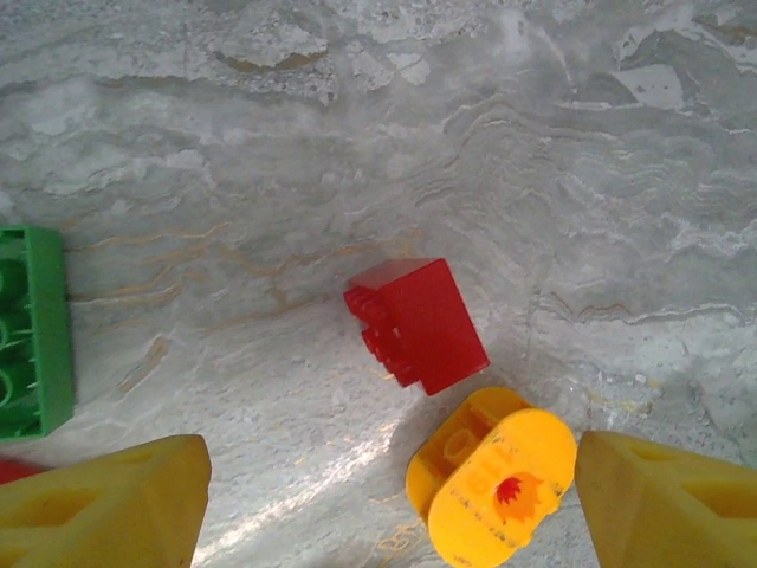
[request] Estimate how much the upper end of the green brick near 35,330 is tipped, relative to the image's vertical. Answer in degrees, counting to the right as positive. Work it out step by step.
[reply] Ends: upper 32,226; lower 38,437
Result: -2
